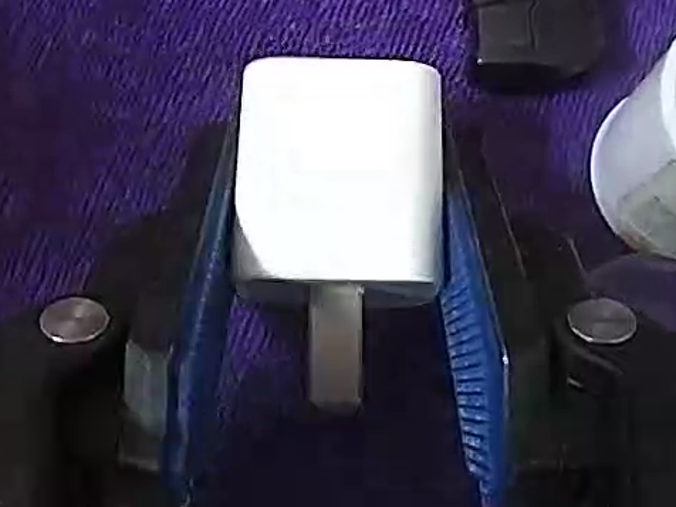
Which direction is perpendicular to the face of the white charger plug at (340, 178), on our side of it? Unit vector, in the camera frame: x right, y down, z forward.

(-0.01, -0.17, -0.99)

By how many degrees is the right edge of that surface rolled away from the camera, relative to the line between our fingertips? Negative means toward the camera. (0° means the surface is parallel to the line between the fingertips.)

0

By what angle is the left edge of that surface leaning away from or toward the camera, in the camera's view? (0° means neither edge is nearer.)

0°

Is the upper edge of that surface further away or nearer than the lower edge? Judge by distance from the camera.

further away

